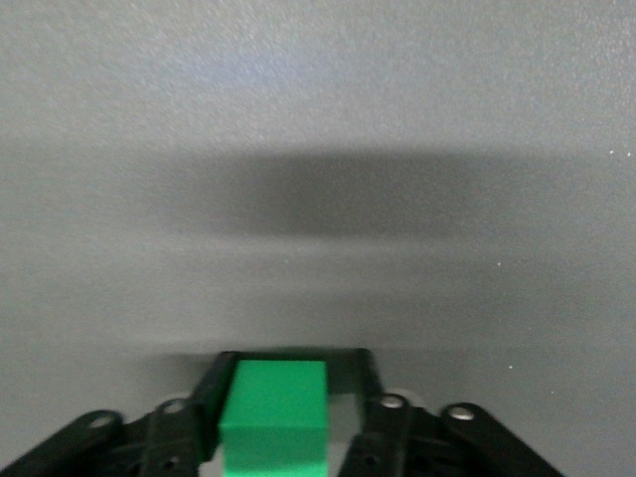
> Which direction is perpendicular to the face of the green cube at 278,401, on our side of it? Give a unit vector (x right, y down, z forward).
x=0.01, y=-0.95, z=-0.32
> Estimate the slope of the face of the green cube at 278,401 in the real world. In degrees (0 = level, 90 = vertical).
89 deg
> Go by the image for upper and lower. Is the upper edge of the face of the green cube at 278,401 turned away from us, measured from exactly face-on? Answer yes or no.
yes
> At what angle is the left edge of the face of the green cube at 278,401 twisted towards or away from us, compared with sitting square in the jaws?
2 deg towards us
